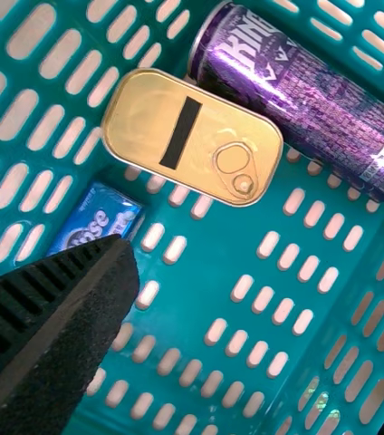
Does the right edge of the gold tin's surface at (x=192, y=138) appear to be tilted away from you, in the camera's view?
no

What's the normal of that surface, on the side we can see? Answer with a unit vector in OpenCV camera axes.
(-0.15, 0.07, -0.99)

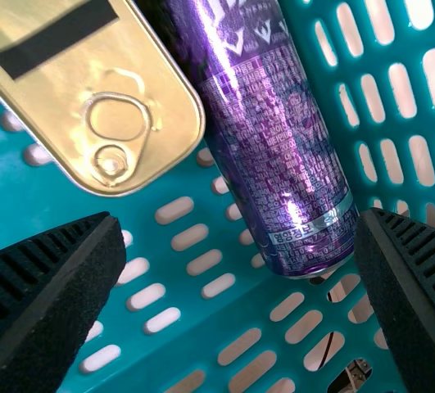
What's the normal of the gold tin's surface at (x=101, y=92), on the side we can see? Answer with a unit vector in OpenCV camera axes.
(0.19, 0.13, -0.97)

